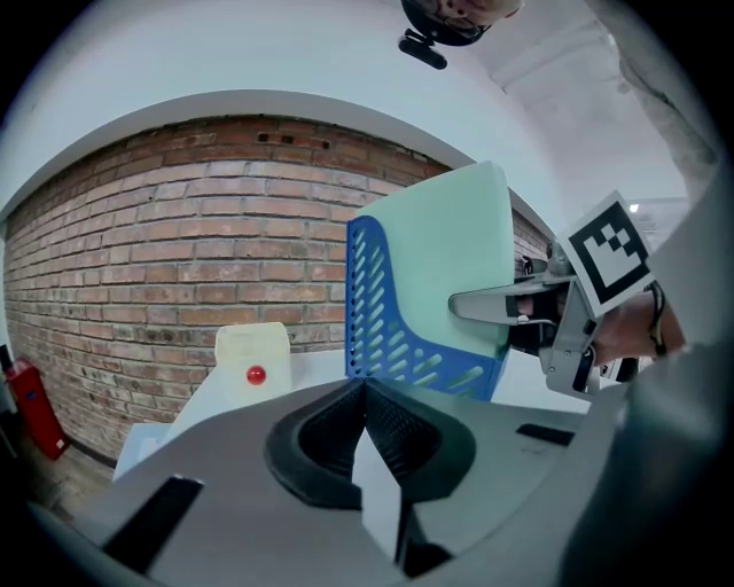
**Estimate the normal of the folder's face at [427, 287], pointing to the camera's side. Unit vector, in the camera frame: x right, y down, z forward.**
[-0.72, 0.01, -0.69]

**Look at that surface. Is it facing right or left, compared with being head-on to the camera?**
left

